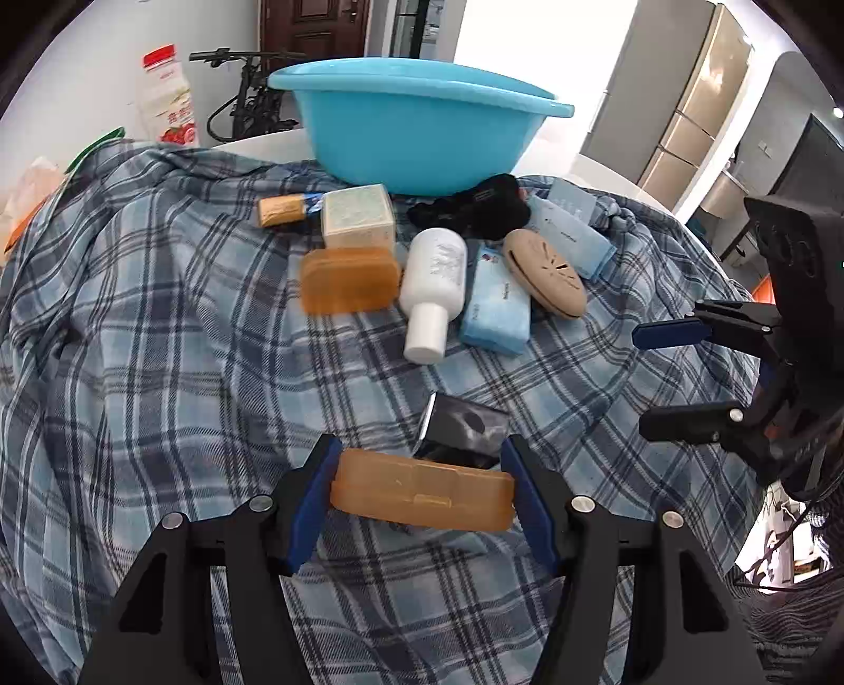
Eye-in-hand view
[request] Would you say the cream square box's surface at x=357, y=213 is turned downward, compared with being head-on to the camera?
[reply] Nope.
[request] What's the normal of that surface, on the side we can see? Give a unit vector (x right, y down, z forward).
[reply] x=0.05, y=-0.52, z=-0.85
